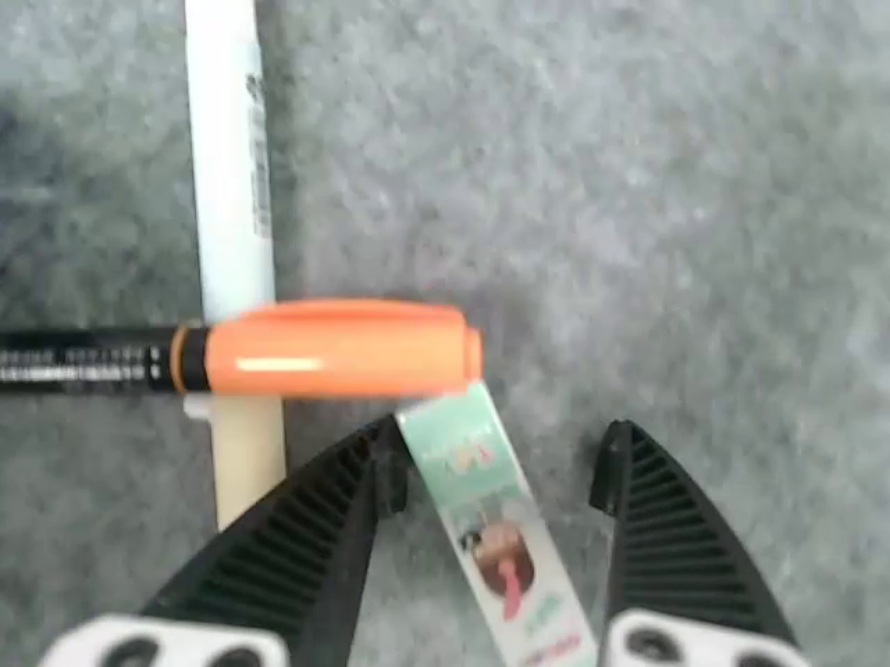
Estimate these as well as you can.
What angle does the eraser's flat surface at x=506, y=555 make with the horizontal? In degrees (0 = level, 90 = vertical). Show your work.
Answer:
Normal (right, down, forward): [0.09, 0.06, -0.99]
Up: [0.08, 0.00, -1.00]
Result: 4 degrees.
